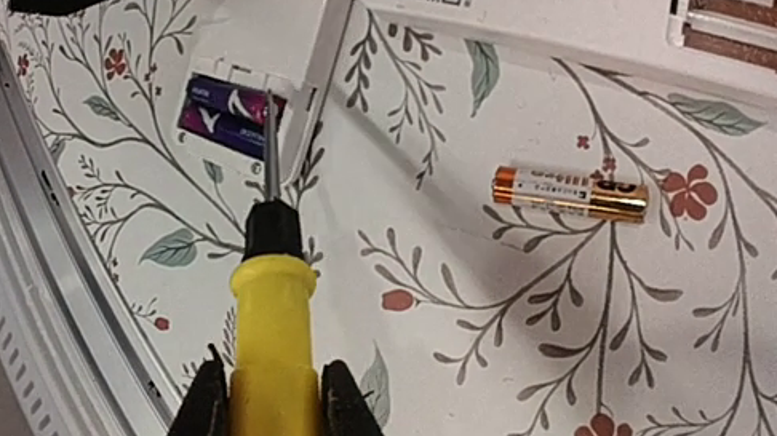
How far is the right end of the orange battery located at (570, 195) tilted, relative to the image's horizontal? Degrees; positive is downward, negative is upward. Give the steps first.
Ends: right (648, 204); left (492, 185)
Result: 7
